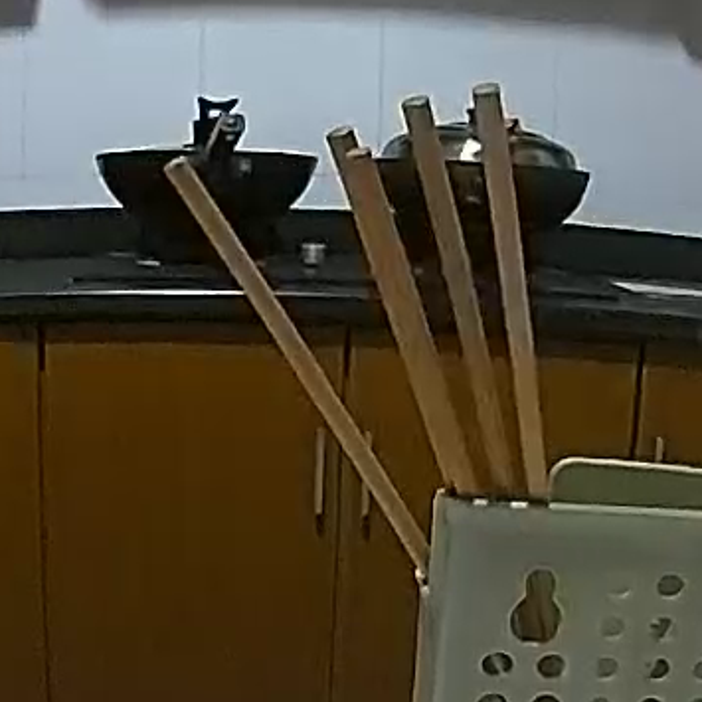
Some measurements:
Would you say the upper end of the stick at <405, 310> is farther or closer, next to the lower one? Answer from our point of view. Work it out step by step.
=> Ends: upper <342, 127>; lower <463, 495>
Axis, lower to upper (right, down, forward): (-0.30, -0.84, -0.45)
Result: Closer.
